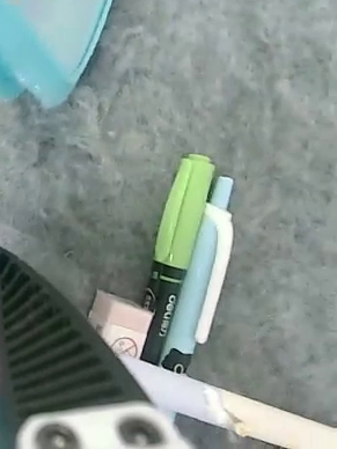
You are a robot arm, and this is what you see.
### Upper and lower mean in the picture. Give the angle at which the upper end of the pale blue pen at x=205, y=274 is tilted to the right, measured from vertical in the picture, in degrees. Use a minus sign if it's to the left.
15

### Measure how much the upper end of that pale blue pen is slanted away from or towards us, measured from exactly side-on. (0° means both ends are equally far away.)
0°

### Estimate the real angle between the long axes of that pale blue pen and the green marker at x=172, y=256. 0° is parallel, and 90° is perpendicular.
5°

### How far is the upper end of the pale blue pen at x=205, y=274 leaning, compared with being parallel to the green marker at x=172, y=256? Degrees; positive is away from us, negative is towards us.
5

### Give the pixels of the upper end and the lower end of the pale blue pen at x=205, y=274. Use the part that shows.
x=230, y=177 and x=179, y=373

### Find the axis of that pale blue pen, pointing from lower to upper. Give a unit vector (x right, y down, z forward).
x=0.26, y=-0.96, z=0.06

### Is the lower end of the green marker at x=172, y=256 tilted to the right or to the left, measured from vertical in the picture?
to the left

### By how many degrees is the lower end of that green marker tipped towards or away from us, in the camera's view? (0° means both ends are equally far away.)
away from us by 4°

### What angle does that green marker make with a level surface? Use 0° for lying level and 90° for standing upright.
1°

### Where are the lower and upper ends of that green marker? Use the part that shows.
x=149, y=362 and x=196, y=154

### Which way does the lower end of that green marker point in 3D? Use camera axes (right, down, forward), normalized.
x=-0.22, y=0.97, z=0.02

